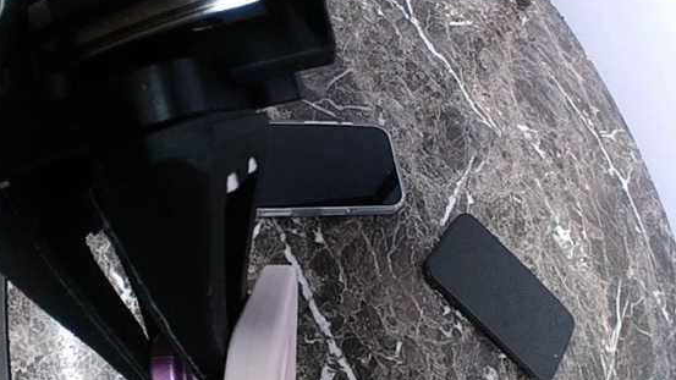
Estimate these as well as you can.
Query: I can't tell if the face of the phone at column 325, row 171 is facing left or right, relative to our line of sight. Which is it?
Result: Right.
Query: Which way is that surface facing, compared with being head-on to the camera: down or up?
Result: Up.
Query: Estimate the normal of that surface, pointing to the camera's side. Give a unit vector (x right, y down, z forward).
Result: x=0.27, y=-0.44, z=-0.86
